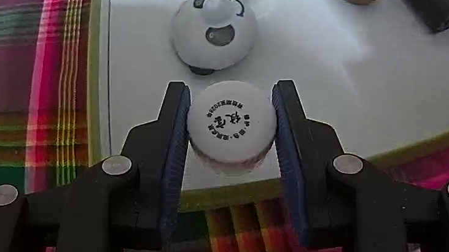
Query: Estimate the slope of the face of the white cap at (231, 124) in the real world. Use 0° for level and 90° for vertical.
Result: 8°
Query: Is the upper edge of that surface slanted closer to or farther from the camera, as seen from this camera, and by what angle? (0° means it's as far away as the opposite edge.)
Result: farther by 17°
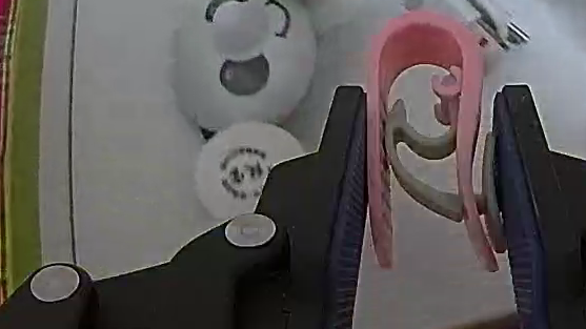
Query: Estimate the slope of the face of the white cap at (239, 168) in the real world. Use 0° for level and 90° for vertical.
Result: 1°
